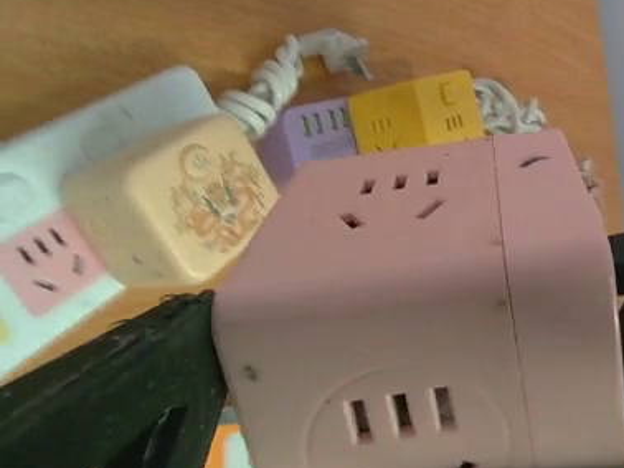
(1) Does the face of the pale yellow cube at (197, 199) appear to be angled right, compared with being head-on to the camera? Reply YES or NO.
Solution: YES
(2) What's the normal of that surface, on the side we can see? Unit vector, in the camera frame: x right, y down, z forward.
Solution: x=0.62, y=-0.06, z=-0.78
